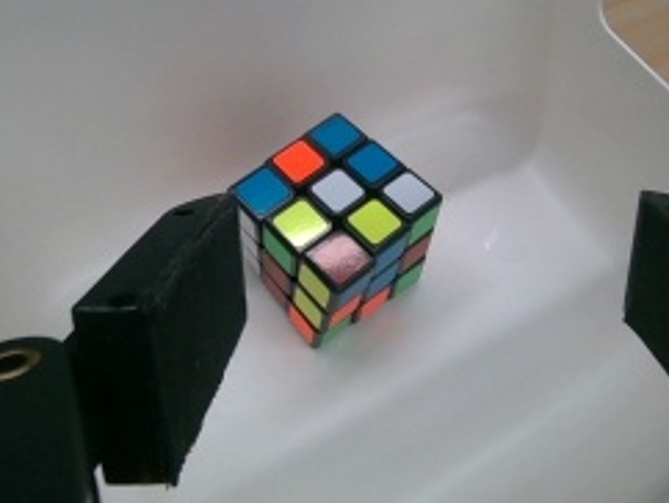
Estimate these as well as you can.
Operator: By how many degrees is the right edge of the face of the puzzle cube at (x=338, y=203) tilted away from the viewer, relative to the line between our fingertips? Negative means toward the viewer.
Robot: 6
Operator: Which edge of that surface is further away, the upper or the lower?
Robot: The upper edge.
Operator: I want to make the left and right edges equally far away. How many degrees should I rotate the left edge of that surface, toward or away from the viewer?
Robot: Turn it 3 deg away from the viewer.
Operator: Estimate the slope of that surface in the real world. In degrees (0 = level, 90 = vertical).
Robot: 2 deg.
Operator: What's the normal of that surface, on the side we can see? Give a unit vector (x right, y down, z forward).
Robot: x=0.04, y=-0.45, z=-0.89
